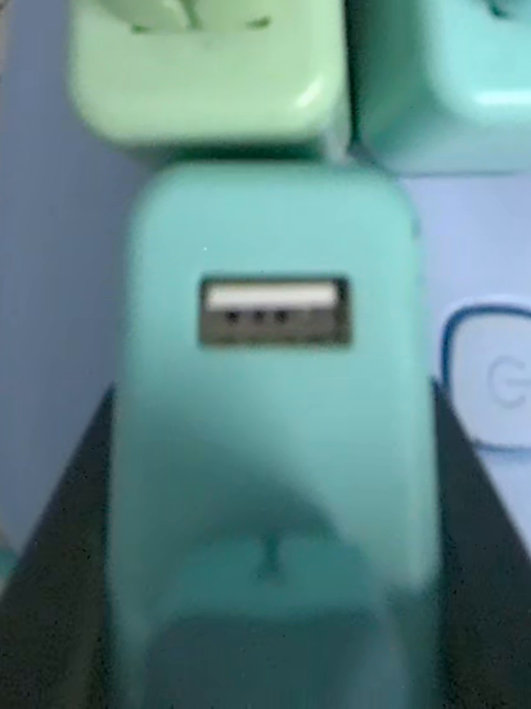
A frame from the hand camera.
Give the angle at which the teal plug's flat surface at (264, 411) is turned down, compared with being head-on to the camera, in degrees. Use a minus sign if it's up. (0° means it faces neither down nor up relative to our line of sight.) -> 9
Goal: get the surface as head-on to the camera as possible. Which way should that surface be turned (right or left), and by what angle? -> turn it left by 3°
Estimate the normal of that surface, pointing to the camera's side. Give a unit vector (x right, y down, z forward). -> (0.05, 0.11, -0.99)
